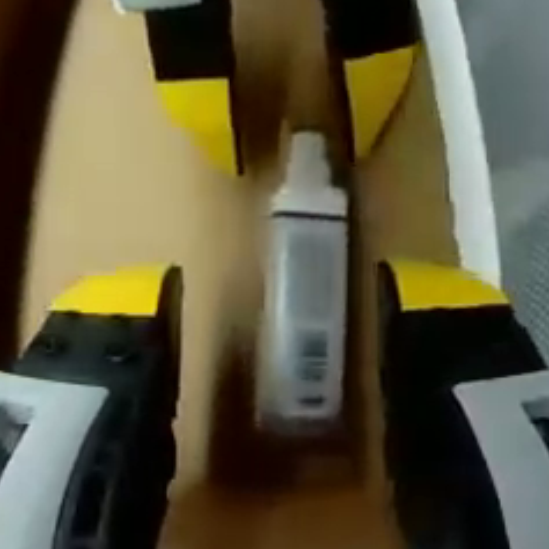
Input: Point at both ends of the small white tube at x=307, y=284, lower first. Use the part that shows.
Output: x=299, y=435 and x=312, y=130
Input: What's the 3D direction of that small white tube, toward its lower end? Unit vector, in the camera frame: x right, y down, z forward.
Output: [-0.06, 0.98, -0.19]
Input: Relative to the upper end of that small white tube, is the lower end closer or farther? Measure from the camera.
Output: Closer.
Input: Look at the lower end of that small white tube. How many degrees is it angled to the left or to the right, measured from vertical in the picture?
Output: Left by 3°.
